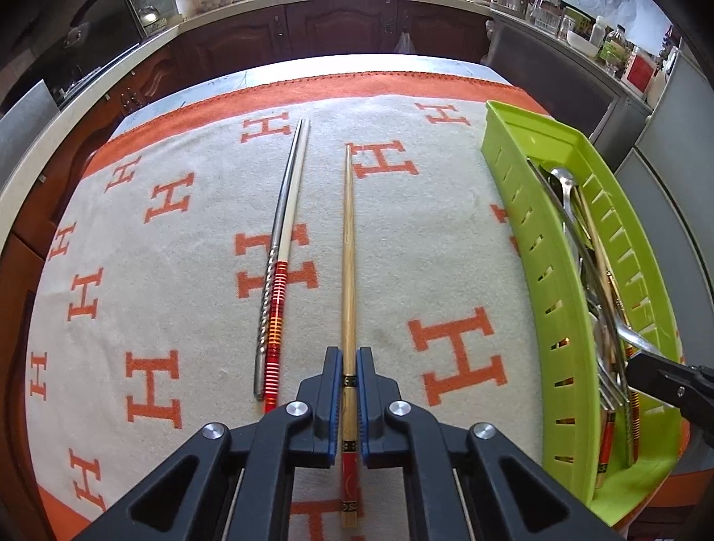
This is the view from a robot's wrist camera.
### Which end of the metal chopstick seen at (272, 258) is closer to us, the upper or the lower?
the lower end

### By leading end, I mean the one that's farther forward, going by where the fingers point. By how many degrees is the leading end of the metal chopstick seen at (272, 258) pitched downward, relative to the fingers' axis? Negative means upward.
-47

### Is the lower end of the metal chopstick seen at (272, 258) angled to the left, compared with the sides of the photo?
yes

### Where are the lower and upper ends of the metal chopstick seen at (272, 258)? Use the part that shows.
(257, 400) and (301, 118)

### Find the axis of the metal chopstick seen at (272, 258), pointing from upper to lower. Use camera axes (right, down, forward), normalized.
[0.02, 0.87, -0.49]

